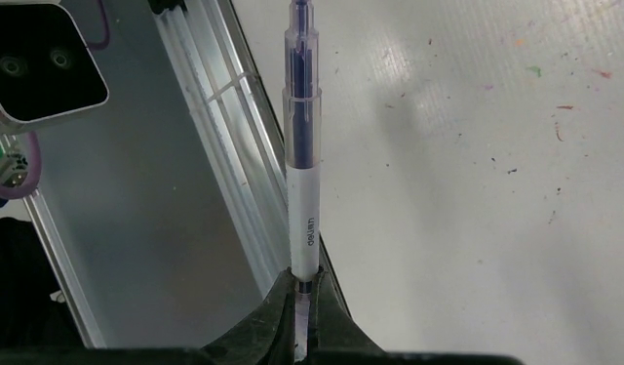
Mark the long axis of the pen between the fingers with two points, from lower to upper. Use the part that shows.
<305, 292> and <298, 0>
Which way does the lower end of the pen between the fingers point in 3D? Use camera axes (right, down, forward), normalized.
[0.00, 0.82, 0.58]
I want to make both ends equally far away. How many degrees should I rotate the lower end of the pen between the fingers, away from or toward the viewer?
turn it 36 deg toward the viewer
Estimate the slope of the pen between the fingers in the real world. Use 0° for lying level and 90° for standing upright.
22 deg
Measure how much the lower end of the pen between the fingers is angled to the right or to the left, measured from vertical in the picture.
1 deg right
